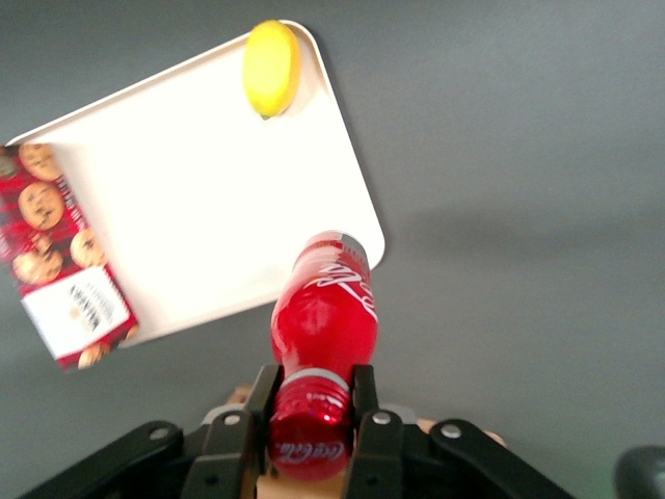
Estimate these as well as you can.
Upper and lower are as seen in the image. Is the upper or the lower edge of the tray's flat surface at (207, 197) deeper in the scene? Lower
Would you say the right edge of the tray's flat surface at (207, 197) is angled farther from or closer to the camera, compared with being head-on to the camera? Closer
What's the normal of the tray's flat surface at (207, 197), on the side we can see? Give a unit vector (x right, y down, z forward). [-0.12, 0.28, -0.95]
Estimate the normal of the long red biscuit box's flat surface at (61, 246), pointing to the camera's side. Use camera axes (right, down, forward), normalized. [0.90, -0.26, -0.35]
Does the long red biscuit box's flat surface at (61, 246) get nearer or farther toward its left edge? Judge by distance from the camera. Nearer
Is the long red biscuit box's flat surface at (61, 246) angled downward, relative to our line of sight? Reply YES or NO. NO
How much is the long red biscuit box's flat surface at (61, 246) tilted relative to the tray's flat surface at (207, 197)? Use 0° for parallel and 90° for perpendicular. 81 degrees
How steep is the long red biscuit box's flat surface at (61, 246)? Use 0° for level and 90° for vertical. 81 degrees
